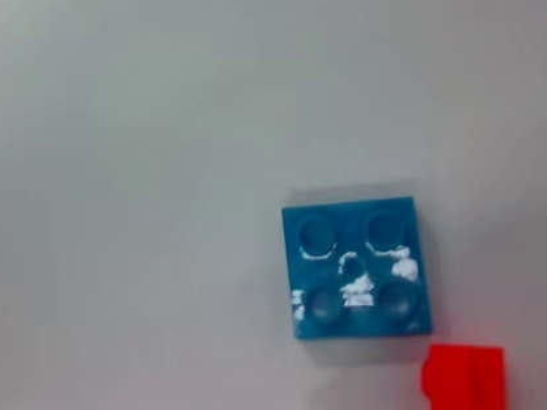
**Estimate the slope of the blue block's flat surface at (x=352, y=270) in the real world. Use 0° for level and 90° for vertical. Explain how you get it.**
Normal (right, down, forward): (-0.12, -0.15, -0.98)
Up: (-0.14, -0.13, -0.98)
Result: 2 degrees

